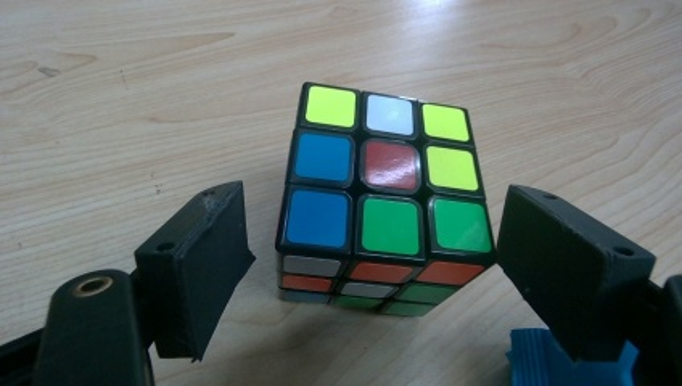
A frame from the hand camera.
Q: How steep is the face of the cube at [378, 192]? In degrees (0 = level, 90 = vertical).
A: 3°
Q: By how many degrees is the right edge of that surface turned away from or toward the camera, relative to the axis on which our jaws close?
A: 6° away
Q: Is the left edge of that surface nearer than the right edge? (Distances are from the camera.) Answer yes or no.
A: yes
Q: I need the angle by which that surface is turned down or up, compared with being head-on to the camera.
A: 29° up
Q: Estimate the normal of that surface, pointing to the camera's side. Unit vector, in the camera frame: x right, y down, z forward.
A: [0.11, -0.48, -0.87]
